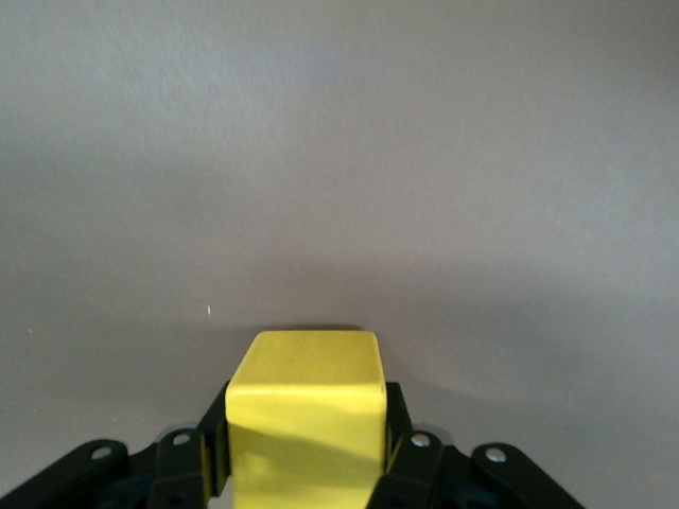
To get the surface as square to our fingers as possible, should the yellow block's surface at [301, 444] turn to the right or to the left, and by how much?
turn it to the right by 1°
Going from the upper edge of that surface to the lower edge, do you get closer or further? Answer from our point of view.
further
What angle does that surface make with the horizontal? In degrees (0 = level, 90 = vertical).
1°
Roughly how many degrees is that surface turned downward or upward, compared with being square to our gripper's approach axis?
downward by 2°
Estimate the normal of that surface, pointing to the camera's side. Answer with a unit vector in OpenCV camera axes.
x=-0.01, y=0.14, z=-0.99
